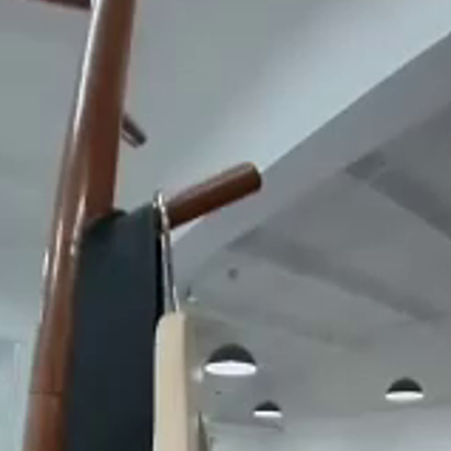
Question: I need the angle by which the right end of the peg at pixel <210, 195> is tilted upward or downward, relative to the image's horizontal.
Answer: up by 25°

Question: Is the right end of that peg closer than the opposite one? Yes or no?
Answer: no

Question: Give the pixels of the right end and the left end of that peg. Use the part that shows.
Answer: <260, 173> and <162, 218>

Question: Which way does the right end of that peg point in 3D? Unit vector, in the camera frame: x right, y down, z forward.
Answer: x=0.87, y=-0.40, z=0.27

